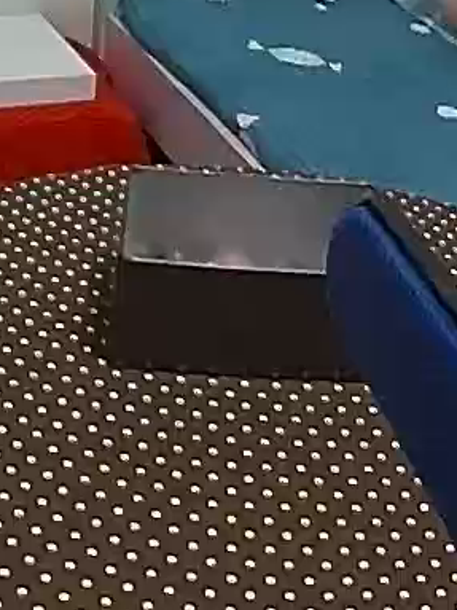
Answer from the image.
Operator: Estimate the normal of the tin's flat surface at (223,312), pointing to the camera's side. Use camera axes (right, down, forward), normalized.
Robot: x=0.04, y=0.59, z=-0.81
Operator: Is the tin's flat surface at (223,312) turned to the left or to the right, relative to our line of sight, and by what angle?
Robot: 2° right
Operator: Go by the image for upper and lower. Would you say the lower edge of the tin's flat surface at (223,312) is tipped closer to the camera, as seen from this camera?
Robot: Nope
